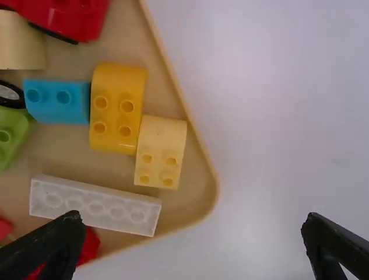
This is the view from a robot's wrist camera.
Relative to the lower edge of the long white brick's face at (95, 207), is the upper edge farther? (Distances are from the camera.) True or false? false
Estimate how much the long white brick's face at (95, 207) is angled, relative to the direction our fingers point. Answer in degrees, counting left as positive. -4
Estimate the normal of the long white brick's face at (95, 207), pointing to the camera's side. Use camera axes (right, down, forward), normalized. [0.04, 0.30, -0.95]
